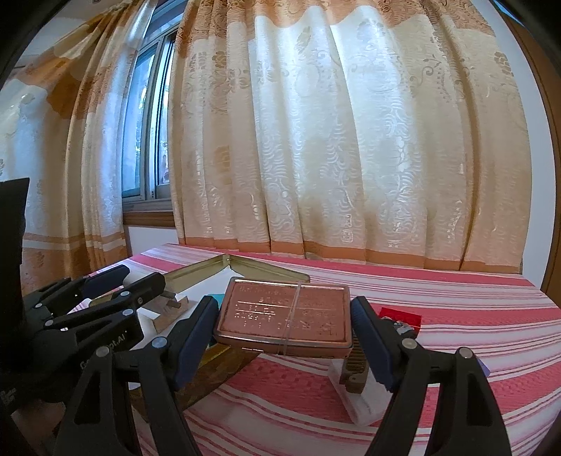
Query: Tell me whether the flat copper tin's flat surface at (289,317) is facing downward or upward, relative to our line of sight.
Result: up
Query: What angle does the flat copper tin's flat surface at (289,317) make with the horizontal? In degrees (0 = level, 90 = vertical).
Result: 24°
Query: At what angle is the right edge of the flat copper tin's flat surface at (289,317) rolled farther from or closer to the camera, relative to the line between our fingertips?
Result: closer by 2°
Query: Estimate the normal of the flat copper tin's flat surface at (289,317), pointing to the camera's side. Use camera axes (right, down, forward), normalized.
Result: [-0.03, -0.81, -0.59]
